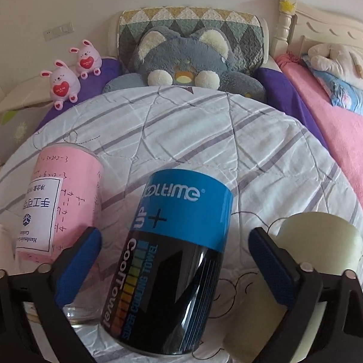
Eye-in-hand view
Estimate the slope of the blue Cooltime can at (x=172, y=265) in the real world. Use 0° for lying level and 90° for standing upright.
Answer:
3 degrees
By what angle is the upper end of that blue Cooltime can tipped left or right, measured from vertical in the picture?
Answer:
right by 13 degrees
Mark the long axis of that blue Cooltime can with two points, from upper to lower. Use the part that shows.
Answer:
(x=191, y=171) and (x=150, y=355)
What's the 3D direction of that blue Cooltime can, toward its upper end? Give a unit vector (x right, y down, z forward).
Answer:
(0.19, -0.87, 0.46)
